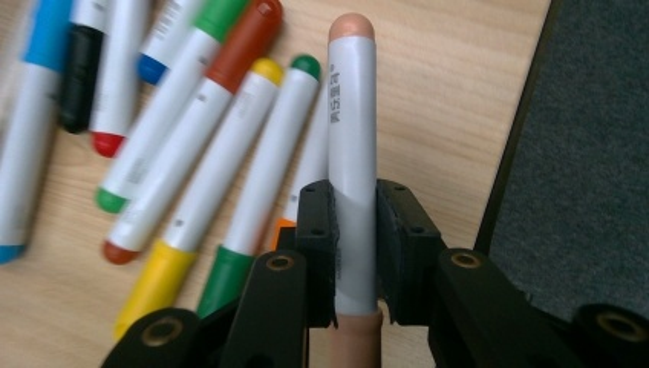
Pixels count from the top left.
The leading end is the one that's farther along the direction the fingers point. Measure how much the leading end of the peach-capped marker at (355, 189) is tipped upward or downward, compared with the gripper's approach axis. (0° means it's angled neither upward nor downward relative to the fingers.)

upward by 70 degrees

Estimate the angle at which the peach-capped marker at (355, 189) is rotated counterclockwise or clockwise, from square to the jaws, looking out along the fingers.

0 degrees

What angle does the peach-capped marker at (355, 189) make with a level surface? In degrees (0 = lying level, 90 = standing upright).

3 degrees

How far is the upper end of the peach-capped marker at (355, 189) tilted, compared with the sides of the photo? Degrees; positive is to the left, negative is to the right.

0

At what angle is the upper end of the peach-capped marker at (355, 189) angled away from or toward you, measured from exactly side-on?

away from me by 1 degree

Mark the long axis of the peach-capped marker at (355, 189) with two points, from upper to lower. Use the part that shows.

(354, 14) and (355, 367)

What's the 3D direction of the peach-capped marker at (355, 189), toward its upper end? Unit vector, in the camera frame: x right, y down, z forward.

[0.00, -1.00, 0.03]

